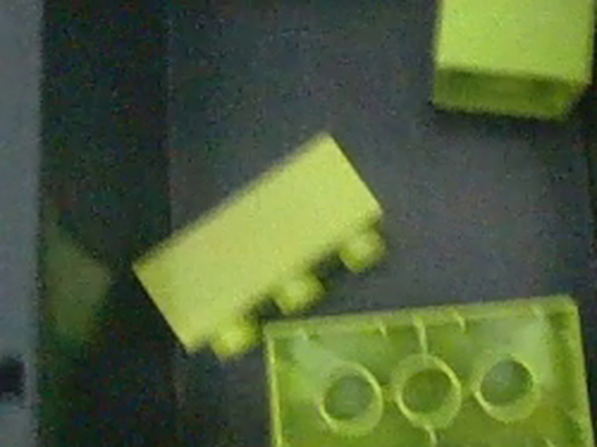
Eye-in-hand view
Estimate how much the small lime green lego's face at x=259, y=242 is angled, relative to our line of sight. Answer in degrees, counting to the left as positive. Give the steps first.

Normal (right, down, forward): x=-0.16, y=-0.15, z=-0.98
Result: 11

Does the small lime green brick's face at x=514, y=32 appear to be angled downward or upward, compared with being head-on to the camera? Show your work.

Normal (right, down, forward): x=-0.11, y=-0.13, z=-0.98
Result: Up

